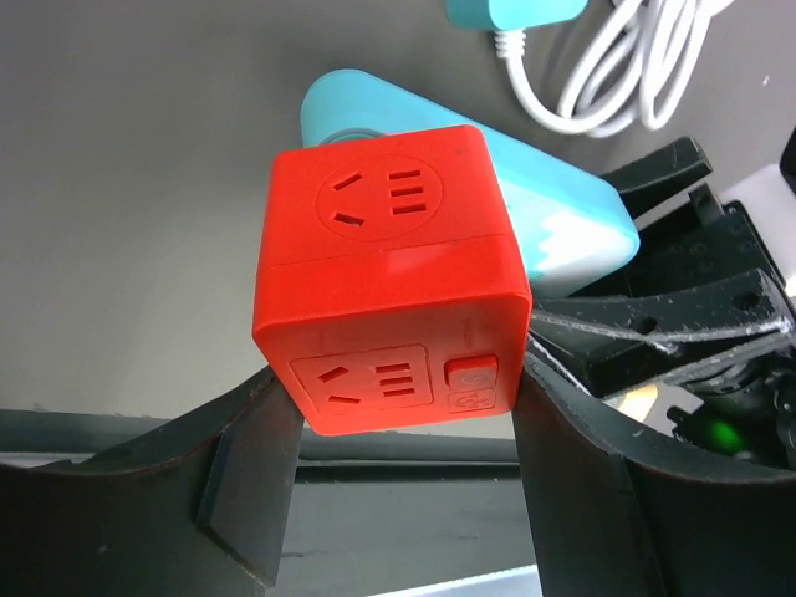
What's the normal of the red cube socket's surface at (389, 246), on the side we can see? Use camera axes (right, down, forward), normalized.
x=-0.08, y=-0.54, z=-0.84
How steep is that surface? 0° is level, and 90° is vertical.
68 deg
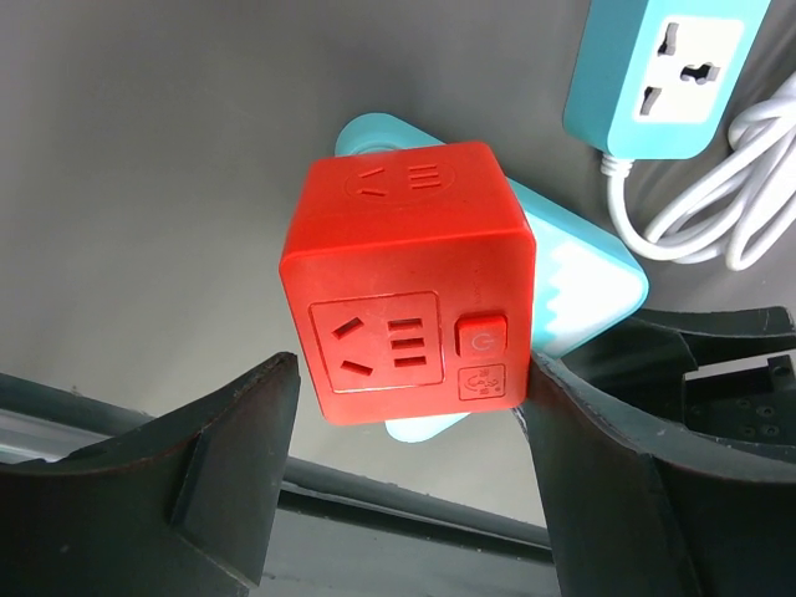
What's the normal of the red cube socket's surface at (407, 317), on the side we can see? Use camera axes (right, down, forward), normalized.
x=0.05, y=0.55, z=-0.83
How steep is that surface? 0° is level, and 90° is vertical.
12 deg
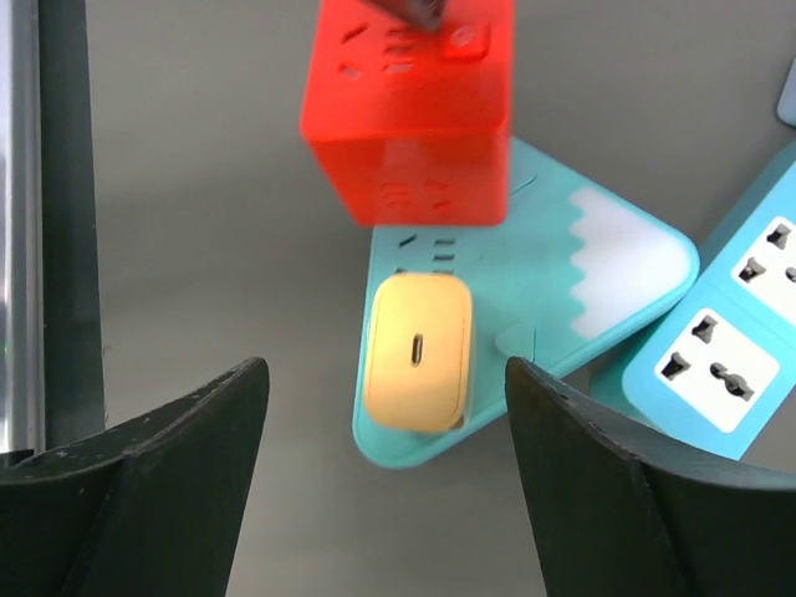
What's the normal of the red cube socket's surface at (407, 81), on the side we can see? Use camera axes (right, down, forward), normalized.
x=-0.17, y=-0.25, z=-0.95
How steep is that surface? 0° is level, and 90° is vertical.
8 deg
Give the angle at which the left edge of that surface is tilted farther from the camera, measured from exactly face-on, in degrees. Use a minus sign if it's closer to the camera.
11
